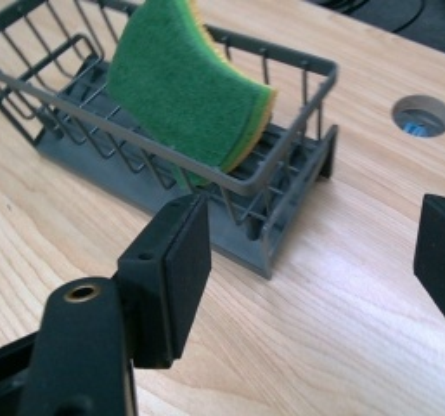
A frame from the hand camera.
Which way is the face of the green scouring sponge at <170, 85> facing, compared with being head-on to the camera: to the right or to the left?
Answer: to the left
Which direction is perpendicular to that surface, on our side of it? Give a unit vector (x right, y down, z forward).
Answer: (-0.57, 0.16, -0.81)
